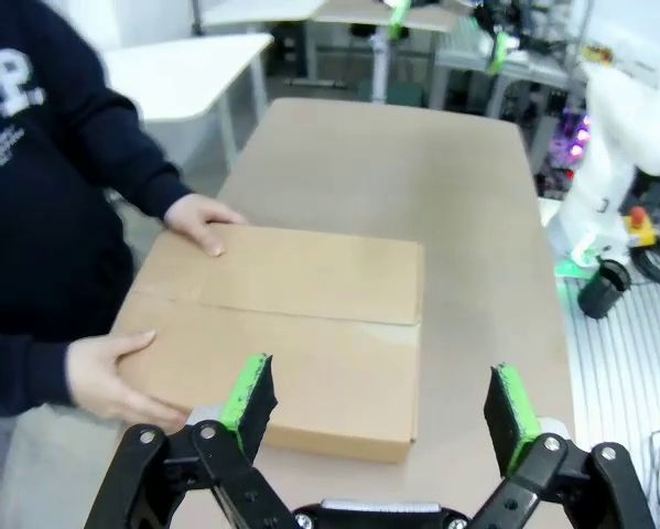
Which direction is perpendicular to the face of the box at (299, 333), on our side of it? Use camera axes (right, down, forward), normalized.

(-0.05, -0.61, -0.79)

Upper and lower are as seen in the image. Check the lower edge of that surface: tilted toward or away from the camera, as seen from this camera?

toward the camera

